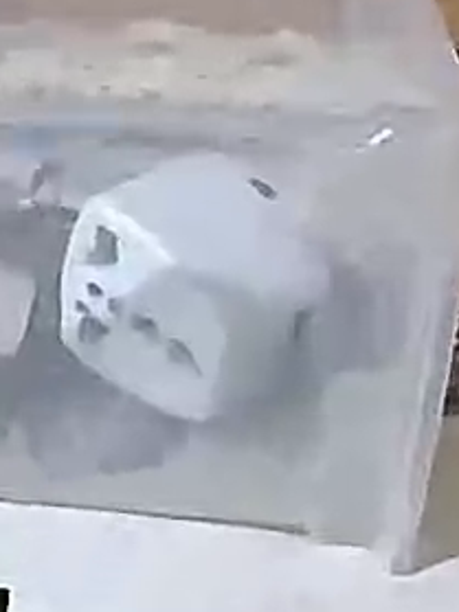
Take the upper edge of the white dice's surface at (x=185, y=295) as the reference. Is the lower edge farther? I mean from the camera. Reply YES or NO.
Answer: YES
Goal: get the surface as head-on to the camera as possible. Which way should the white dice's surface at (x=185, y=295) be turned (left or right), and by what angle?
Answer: Turn it right by 6°
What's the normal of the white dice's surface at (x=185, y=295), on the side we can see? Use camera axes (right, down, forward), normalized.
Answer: [-0.06, 0.53, -0.85]
